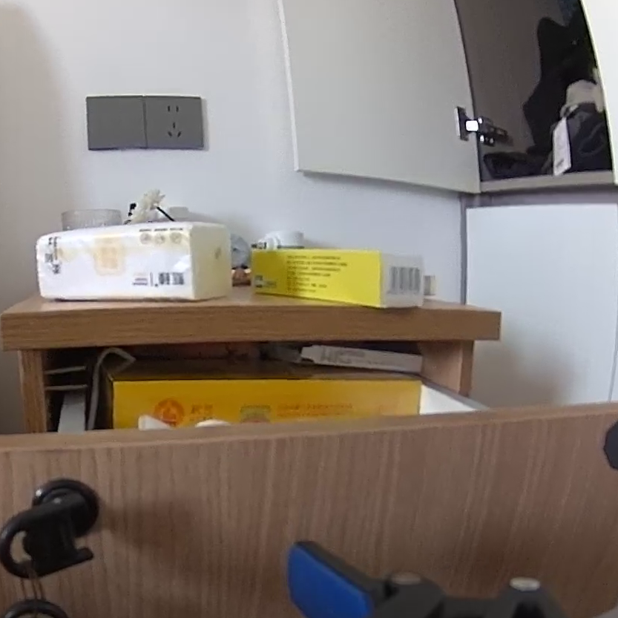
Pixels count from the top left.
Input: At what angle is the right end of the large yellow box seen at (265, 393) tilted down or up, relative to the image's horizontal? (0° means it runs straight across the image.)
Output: 2 deg down
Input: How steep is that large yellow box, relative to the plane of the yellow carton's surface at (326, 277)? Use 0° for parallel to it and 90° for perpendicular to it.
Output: 75 deg
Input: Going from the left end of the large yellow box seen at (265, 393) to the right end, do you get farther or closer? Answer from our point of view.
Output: farther
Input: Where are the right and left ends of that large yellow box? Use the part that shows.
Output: (420, 398) and (108, 389)
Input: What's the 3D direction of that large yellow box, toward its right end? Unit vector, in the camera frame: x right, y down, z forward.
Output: [0.89, 0.07, 0.44]
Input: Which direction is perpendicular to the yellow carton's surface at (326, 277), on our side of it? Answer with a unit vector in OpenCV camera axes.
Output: [-0.76, 0.02, -0.65]
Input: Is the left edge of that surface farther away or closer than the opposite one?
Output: farther away
